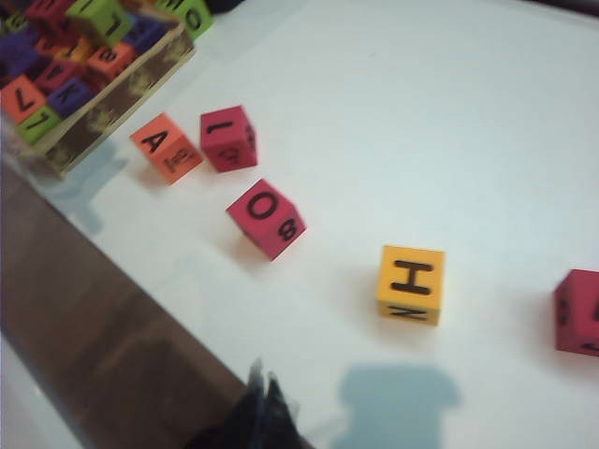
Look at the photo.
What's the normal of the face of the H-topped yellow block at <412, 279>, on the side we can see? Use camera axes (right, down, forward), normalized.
x=-0.22, y=-0.41, z=-0.88

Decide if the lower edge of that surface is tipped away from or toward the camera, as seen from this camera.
Toward the camera

